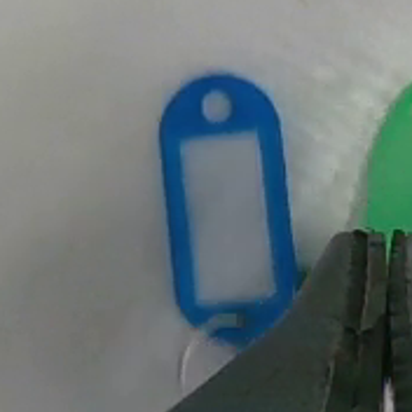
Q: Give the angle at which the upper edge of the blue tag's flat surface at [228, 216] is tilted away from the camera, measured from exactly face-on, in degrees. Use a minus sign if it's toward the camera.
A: 0
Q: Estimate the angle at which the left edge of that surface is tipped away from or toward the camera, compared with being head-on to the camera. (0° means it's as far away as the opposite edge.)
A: Toward by 1°.
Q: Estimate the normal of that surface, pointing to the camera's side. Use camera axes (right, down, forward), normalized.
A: x=0.00, y=-0.02, z=-1.00
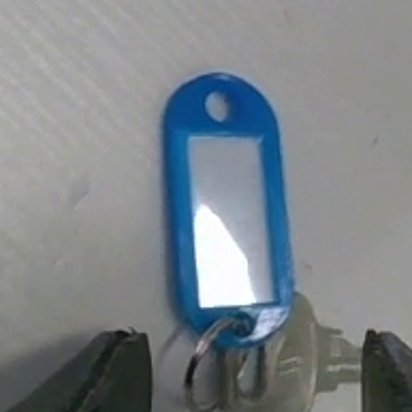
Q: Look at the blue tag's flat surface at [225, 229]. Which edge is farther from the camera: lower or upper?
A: Upper.
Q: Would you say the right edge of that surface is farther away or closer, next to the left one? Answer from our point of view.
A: Farther away.
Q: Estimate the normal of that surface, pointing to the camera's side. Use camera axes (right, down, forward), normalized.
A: x=0.49, y=-0.21, z=-0.85
